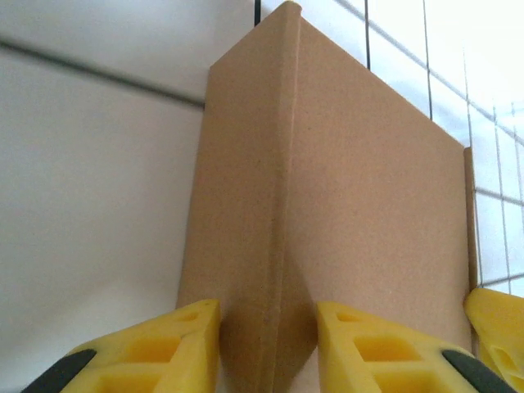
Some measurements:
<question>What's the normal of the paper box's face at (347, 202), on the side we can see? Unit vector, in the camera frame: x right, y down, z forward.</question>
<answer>(0.65, -0.10, -0.76)</answer>
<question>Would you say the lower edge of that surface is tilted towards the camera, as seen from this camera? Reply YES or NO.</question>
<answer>YES</answer>
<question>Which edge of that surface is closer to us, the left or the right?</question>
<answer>The left edge.</answer>
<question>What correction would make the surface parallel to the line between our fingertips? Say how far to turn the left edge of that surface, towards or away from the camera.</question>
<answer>Turn it away from the camera by 41°.</answer>
